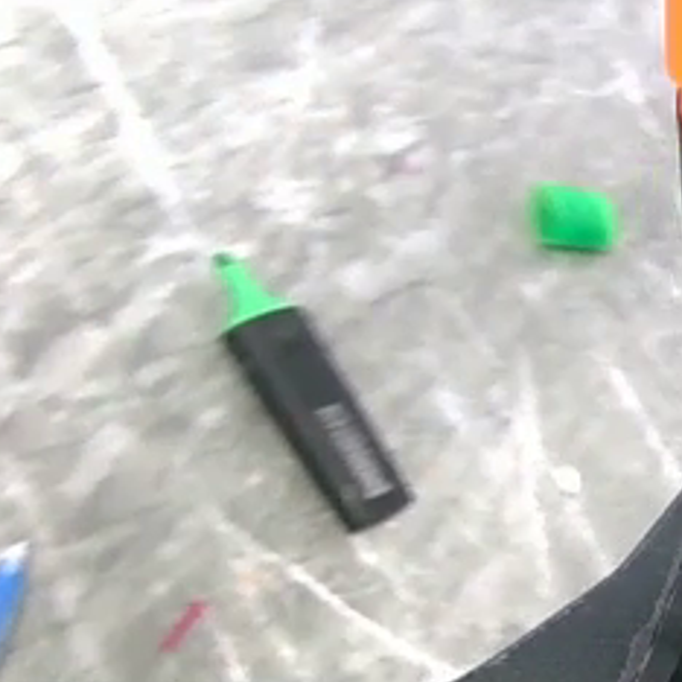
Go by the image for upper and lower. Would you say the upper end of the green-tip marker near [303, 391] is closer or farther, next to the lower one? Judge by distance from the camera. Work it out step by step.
Ends: upper [216, 257]; lower [386, 518]
Axis, lower to upper (right, down, forward): x=-0.50, y=-0.83, z=0.26
Result: farther
